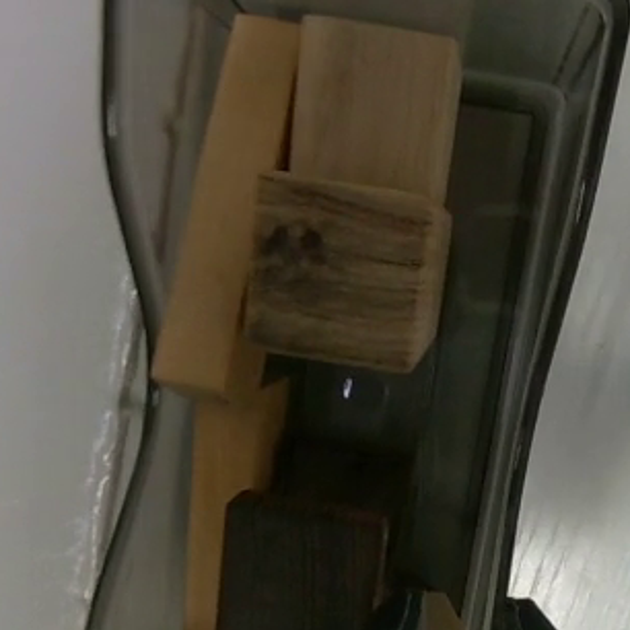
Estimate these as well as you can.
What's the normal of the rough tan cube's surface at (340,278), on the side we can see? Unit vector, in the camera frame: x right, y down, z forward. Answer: [-0.19, 0.08, -0.98]
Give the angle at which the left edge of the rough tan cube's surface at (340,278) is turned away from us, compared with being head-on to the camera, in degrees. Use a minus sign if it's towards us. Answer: 9
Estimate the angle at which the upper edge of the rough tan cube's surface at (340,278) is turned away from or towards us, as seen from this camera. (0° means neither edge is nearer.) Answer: Towards by 2°
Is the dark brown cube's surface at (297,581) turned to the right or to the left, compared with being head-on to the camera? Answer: Left
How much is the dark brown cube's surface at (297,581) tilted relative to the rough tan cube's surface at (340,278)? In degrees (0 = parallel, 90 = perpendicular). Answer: 4°
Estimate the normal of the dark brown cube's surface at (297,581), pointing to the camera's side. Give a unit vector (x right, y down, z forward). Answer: [-0.22, 0.03, -0.97]
